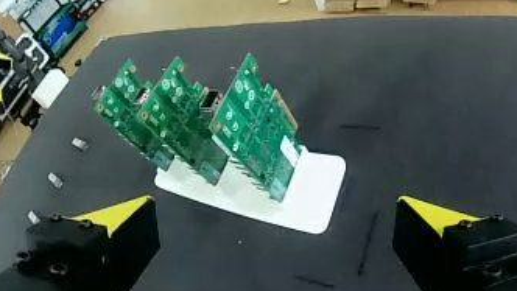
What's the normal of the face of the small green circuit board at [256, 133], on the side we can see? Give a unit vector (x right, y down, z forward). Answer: [0.83, 0.13, -0.55]
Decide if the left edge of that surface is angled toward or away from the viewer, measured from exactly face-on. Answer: Toward
